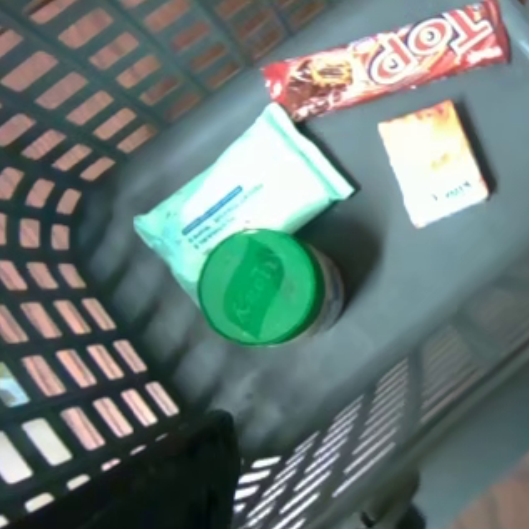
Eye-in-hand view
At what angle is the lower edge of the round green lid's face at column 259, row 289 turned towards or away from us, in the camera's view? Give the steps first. Normal (right, down, forward): (-0.33, -0.10, -0.94)
Result: Towards us by 3 degrees.
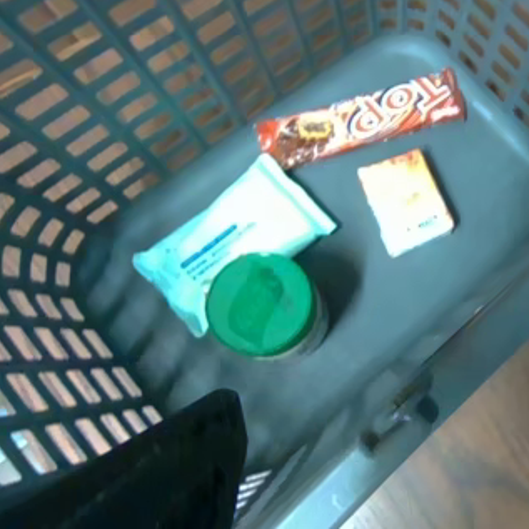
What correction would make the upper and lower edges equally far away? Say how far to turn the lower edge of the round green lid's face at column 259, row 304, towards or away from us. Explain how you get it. Normal (right, down, forward): (-0.25, -0.24, -0.94)
Result: Turn it away from us by 10 degrees.
